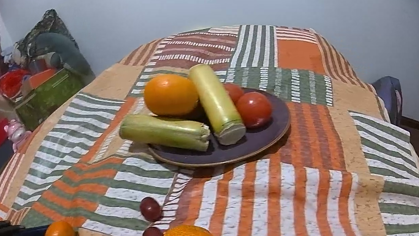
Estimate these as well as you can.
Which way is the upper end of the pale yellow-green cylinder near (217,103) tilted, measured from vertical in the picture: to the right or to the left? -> left
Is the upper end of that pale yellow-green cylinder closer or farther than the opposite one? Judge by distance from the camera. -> farther
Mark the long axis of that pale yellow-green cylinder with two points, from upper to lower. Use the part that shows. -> (198,64) and (234,143)
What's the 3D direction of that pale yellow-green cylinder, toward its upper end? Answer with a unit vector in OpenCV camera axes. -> [-0.33, -0.81, 0.48]
